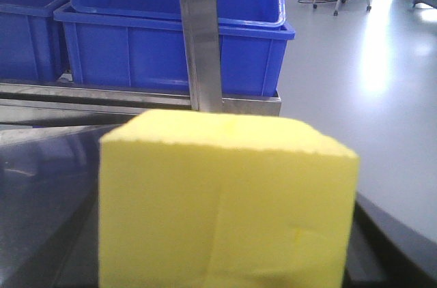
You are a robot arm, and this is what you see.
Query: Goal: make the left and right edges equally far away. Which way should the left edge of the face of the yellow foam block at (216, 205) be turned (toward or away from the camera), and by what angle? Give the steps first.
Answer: Normal (right, down, forward): [0.00, 0.24, -0.97]
Result: 0 deg
